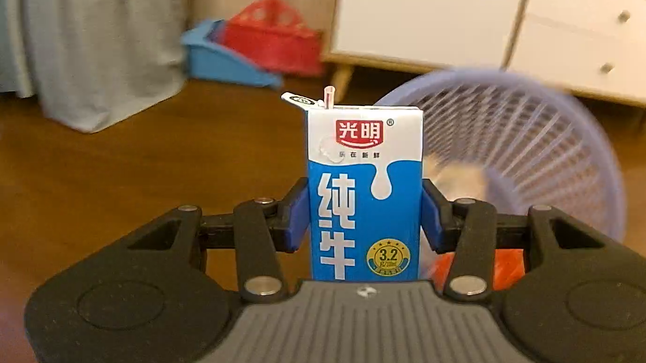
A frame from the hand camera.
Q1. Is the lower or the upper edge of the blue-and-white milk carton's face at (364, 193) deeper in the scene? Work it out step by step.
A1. Normal (right, down, forward): (-0.15, 0.19, -0.97)
Result: the lower edge

